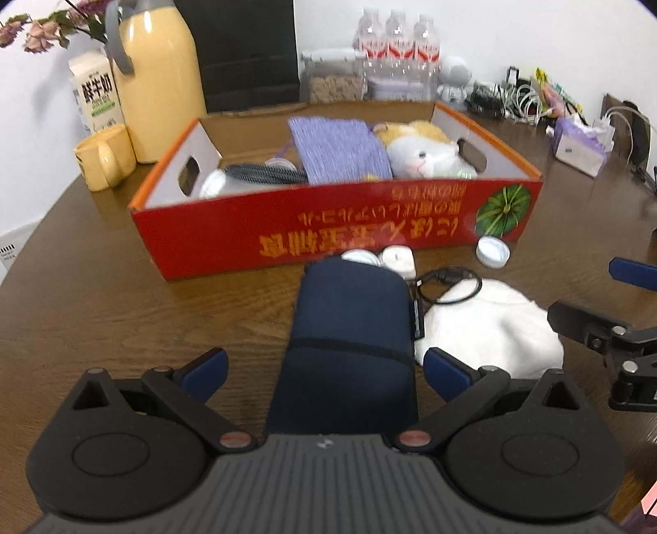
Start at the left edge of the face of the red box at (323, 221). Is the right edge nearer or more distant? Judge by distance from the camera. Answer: More distant
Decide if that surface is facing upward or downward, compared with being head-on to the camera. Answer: Downward
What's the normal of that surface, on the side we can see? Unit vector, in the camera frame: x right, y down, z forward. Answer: (0.15, 0.72, -0.67)
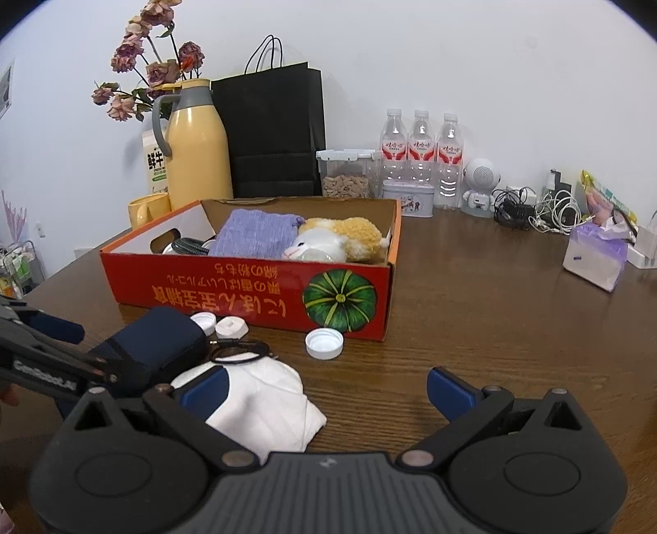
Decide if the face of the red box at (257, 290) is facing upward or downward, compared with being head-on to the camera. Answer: Downward
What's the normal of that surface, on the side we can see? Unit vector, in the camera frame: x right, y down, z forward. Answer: (-0.22, 0.46, -0.86)
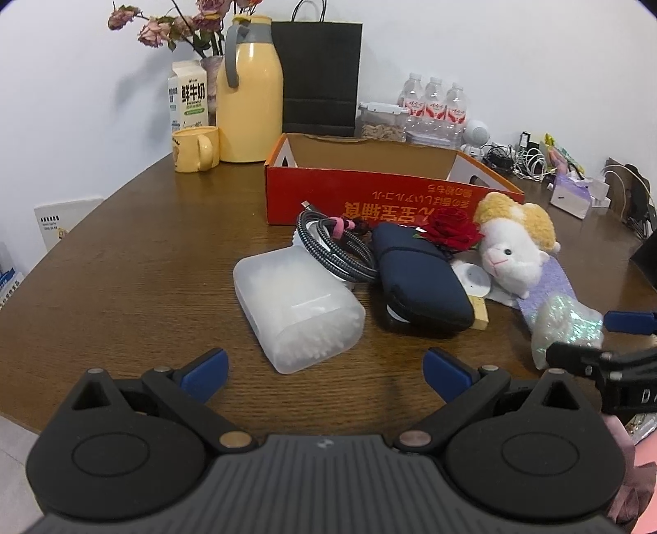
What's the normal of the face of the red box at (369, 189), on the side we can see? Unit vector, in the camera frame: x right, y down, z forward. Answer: (0.03, 0.59, -0.81)
